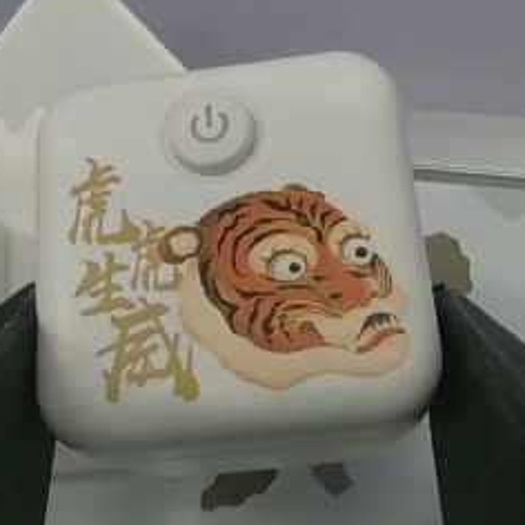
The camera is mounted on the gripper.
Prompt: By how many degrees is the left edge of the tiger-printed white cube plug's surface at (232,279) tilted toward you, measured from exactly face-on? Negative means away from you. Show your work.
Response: Normal (right, down, forward): x=-0.11, y=-0.33, z=-0.94
Result: -9

